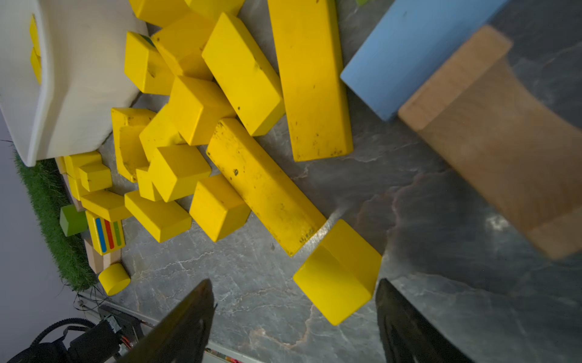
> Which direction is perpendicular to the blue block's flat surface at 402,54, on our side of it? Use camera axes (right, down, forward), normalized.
(-0.50, 0.22, -0.84)
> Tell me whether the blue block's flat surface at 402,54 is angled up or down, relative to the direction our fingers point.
up
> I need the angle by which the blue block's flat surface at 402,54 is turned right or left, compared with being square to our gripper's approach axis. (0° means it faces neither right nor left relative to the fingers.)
30 deg left
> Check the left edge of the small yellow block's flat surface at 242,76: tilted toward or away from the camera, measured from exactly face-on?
away
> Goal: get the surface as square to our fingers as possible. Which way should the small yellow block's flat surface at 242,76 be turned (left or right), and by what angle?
turn it 30 deg right
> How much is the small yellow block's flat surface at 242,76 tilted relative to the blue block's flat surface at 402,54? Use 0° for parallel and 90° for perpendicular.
0 deg
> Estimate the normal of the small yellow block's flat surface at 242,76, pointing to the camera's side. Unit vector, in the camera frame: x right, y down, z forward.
(-0.50, 0.23, -0.84)
